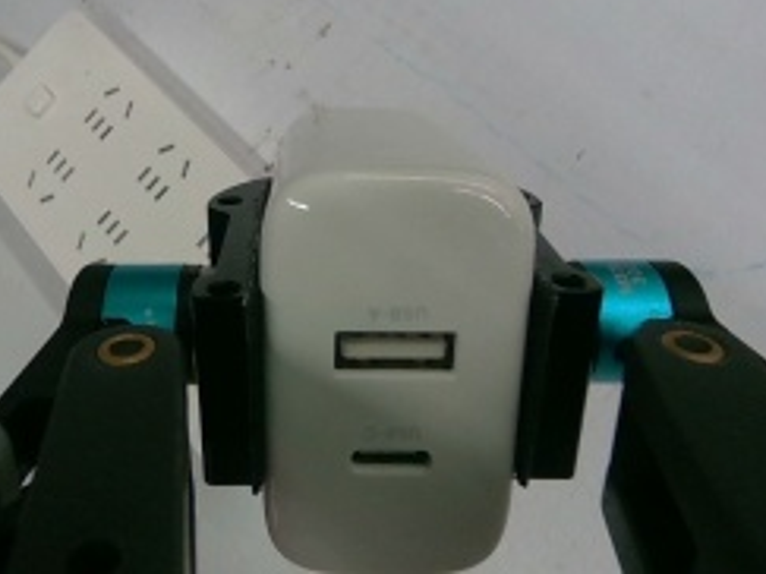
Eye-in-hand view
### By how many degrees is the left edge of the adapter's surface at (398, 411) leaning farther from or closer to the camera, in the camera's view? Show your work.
Normal (right, down, forward): [0.08, 0.38, -0.92]
Result: Closer to the camera by 6 deg

